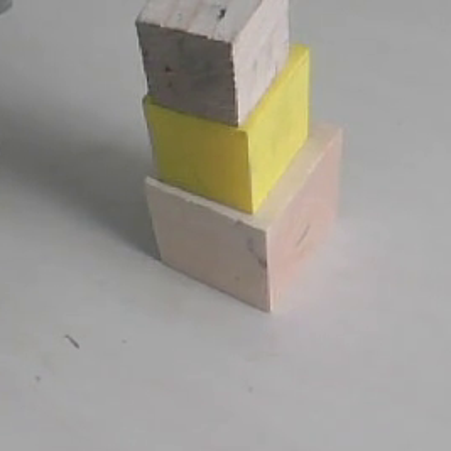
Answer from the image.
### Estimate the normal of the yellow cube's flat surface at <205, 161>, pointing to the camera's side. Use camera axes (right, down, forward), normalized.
[-0.48, 0.70, -0.52]

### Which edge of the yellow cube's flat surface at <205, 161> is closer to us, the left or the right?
the right edge

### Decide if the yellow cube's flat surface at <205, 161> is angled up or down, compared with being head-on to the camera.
down

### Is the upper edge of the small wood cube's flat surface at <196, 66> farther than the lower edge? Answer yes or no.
no

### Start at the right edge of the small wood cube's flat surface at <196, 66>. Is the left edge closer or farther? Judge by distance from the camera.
farther

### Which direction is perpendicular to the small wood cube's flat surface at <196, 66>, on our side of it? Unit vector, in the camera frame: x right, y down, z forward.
[-0.47, 0.71, -0.52]

